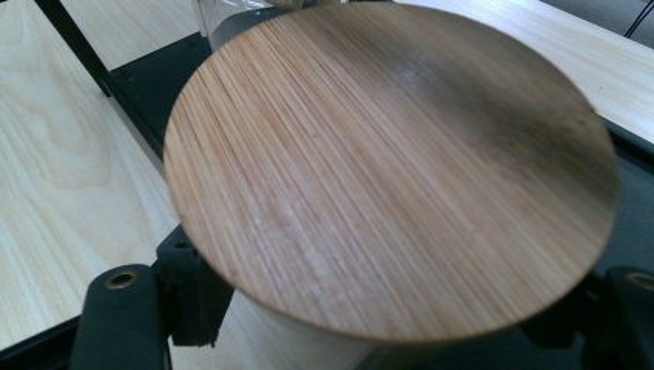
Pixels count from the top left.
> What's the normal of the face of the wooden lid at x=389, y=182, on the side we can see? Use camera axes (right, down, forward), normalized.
[-0.02, -0.51, -0.86]
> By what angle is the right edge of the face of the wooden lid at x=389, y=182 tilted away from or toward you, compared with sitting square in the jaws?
toward by 1°
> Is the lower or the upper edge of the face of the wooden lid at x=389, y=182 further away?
upper
